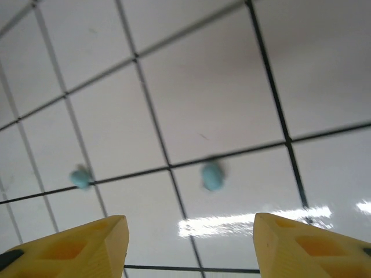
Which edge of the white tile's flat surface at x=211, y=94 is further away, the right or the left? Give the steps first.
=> Normal (right, down, forward): [-0.43, 0.18, -0.89]
Result: the left edge
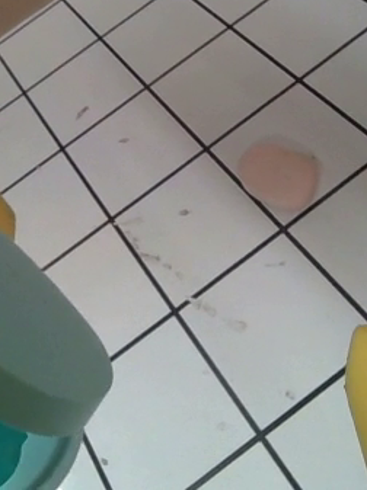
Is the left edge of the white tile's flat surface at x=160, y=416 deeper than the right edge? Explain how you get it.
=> Normal (right, down, forward): [-0.27, -0.41, -0.87]
Result: yes
